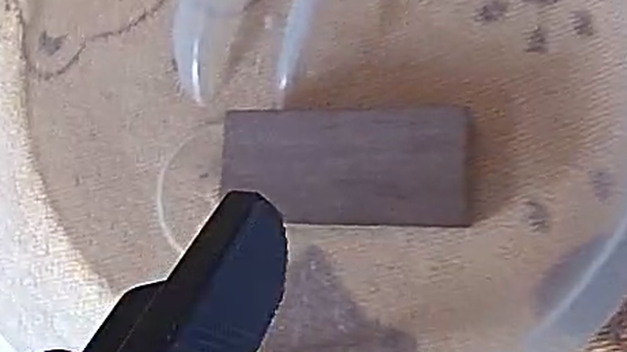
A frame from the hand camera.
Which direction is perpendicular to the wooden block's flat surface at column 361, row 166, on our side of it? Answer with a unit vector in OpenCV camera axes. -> (-0.33, -0.14, -0.93)
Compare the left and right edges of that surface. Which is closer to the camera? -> the right edge
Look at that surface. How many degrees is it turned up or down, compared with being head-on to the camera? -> 9° up
